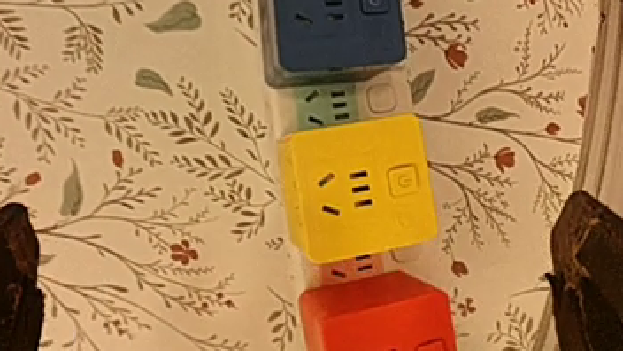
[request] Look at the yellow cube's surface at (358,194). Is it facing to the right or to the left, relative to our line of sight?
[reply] To the right
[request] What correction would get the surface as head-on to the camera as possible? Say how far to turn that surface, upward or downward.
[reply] Turn it 3° upward
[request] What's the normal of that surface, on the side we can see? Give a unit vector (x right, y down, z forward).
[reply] x=0.17, y=0.03, z=-0.99
